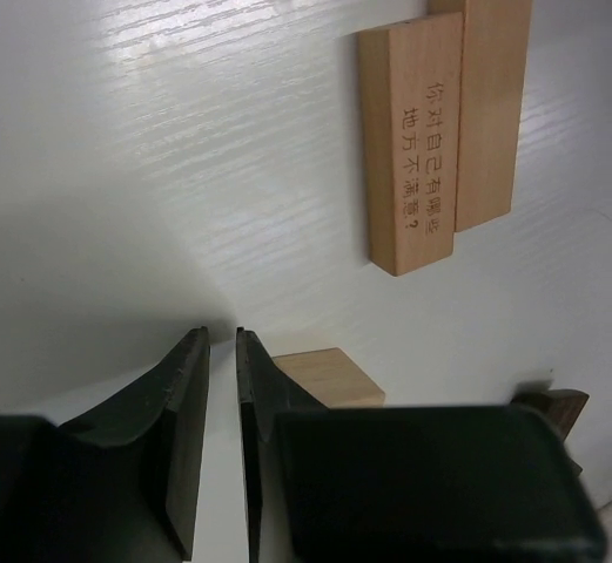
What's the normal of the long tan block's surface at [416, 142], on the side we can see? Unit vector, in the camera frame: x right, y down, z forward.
[0.46, 0.41, -0.79]
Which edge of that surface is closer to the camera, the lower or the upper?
the upper edge
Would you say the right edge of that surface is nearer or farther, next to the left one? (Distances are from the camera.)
farther
